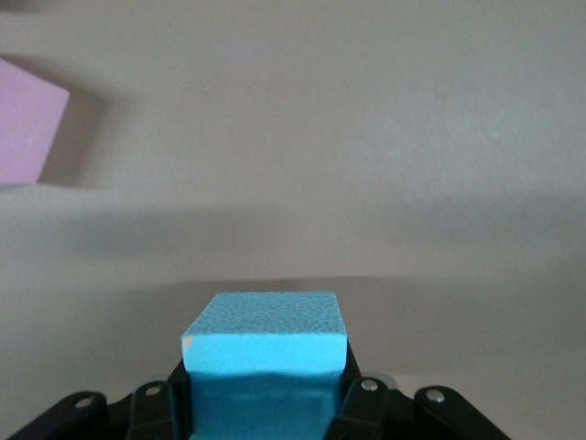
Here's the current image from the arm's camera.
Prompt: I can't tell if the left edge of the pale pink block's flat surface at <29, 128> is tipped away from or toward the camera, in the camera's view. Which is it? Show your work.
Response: Normal (right, down, forward): [0.91, 0.42, 0.03]
Result: Toward the camera

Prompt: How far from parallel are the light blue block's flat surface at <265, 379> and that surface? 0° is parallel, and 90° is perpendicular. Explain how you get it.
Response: Normal (right, down, forward): [-0.02, 0.15, -0.99]
Other normal: [0.91, 0.42, 0.03]
Result: 89 degrees

